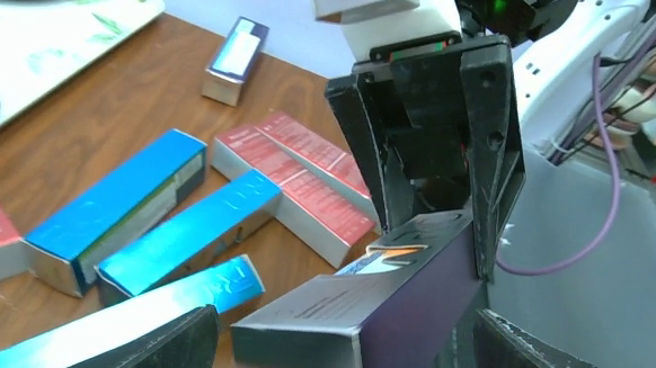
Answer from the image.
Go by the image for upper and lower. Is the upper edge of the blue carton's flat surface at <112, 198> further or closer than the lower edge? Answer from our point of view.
further
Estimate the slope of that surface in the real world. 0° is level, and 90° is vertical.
0°
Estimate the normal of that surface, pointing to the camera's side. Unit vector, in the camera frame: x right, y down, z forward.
[0.30, -0.72, -0.63]
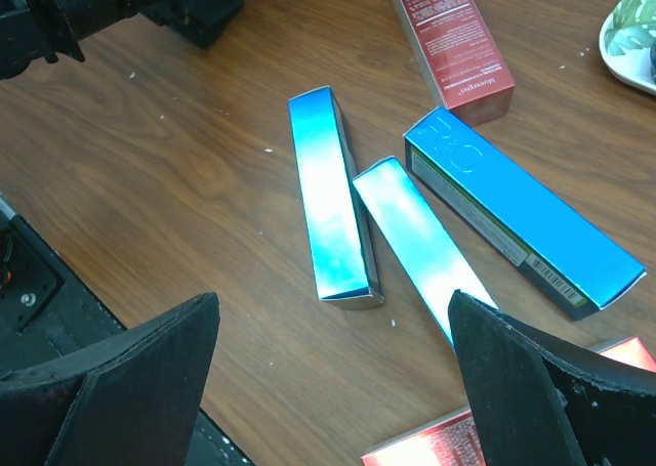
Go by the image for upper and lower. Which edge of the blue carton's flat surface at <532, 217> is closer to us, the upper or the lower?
lower
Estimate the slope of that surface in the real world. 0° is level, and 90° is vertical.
1°
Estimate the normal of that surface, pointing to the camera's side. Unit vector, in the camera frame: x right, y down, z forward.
[-0.27, -0.33, -0.91]
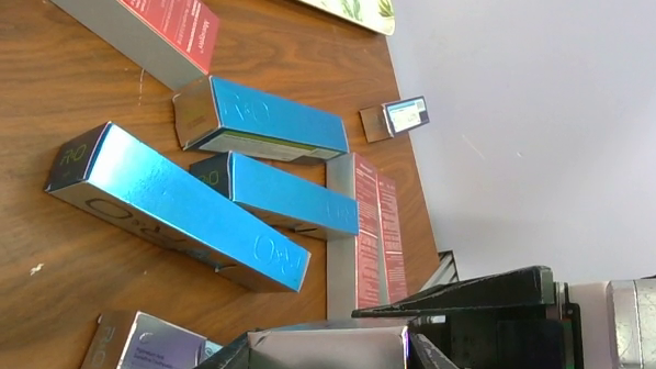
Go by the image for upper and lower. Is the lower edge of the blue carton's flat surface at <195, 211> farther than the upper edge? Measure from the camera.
no
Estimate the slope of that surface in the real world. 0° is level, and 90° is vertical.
3°
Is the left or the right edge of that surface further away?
right
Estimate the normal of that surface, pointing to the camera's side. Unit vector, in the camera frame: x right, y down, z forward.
[0.81, -0.19, -0.56]
